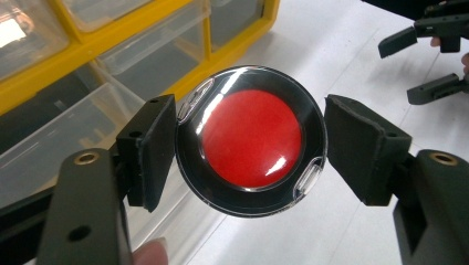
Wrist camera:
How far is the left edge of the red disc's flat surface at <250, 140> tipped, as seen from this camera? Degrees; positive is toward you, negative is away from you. 5
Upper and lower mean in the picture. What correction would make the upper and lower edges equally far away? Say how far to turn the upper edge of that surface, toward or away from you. Turn it toward me by 6°
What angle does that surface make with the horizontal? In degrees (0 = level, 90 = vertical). 25°
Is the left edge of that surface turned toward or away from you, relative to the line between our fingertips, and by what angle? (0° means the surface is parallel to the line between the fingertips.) Toward by 1°
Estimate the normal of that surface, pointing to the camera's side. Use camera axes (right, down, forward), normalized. [0.02, -0.14, -0.99]
